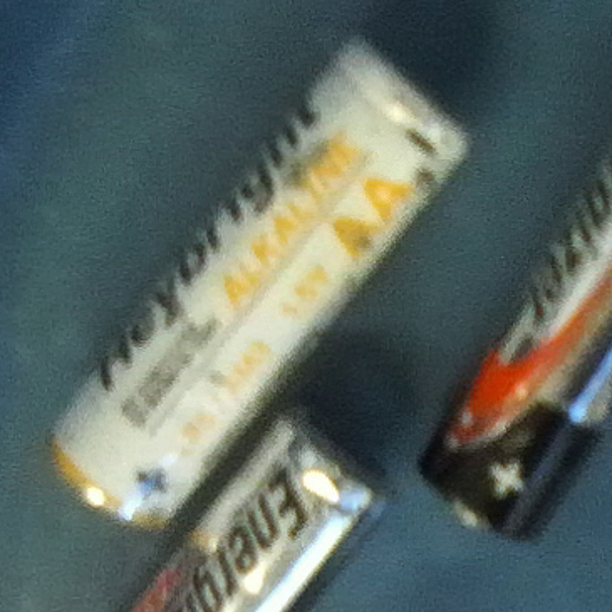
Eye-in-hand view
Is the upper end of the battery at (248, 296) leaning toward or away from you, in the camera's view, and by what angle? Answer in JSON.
{"direction": "toward", "degrees": 11}

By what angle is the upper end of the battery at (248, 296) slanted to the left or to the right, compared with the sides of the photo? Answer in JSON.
{"direction": "right", "degrees": 38}

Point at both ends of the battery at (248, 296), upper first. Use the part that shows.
(413, 84) and (87, 502)

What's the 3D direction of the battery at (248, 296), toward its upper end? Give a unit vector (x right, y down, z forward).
x=0.62, y=-0.77, z=-0.17

